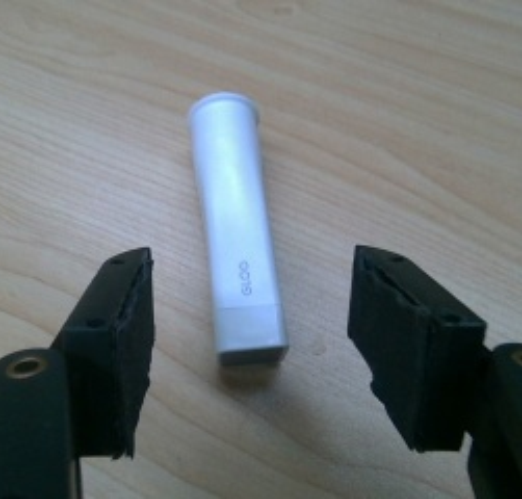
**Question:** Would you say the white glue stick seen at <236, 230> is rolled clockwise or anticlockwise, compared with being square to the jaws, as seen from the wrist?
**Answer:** Anticlockwise

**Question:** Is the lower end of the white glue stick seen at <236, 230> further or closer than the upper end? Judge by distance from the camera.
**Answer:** Closer

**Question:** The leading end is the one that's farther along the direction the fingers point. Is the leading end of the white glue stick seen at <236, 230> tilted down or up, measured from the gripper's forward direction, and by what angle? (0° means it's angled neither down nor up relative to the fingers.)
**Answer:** 46 deg up

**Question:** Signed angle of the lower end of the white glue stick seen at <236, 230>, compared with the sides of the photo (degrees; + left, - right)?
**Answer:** -8

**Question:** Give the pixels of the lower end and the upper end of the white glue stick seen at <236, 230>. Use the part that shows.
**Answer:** <256, 365> and <215, 93>

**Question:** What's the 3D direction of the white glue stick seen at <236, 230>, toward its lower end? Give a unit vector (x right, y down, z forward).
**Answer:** x=0.15, y=0.89, z=-0.42

